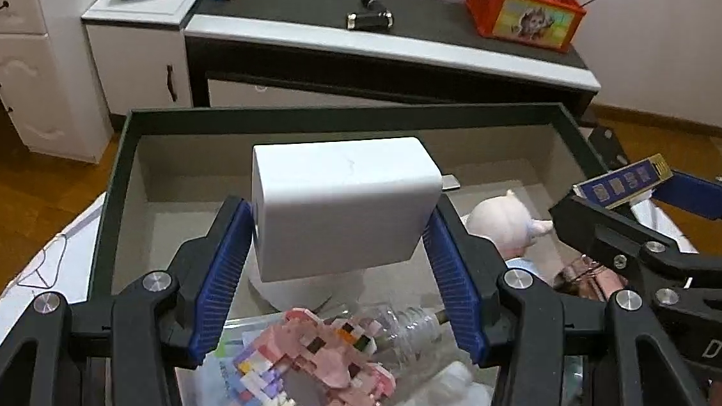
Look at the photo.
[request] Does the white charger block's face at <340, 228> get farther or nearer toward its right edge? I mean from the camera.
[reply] farther
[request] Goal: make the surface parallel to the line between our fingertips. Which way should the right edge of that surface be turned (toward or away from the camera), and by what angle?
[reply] turn it toward the camera by 11°
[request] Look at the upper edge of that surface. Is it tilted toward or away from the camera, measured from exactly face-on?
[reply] toward
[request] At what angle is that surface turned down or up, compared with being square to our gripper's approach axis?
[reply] down by 23°
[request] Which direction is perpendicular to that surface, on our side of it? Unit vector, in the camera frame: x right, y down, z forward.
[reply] x=0.25, y=0.78, z=-0.58
